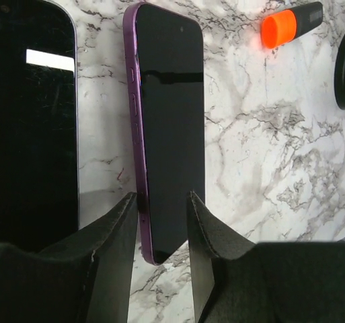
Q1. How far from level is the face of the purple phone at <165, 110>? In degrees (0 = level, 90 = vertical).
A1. 9°

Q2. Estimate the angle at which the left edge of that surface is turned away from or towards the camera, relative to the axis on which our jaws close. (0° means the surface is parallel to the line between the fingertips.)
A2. 51° towards the camera

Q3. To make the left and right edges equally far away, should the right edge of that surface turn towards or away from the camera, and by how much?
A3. turn it 49° towards the camera

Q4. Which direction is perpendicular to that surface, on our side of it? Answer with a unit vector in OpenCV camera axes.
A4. (0.77, 0.14, -0.63)

